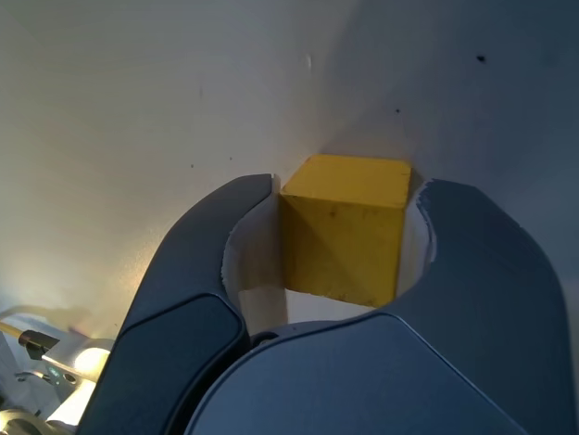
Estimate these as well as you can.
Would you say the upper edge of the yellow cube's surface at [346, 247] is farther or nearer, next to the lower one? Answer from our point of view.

Nearer.

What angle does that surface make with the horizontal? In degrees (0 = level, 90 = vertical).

8°.

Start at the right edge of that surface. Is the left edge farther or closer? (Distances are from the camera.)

Farther.

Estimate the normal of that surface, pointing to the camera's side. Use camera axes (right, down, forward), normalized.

(-0.32, 0.35, -0.88)

